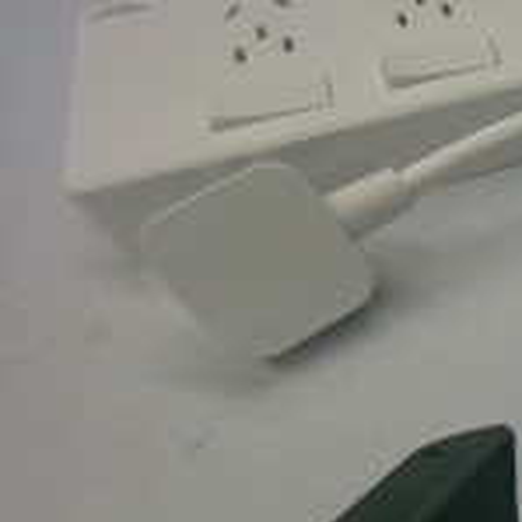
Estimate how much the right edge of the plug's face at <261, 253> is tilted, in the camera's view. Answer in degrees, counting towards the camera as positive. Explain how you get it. Normal (right, down, forward): [-0.02, 0.16, -0.99]
Result: 1
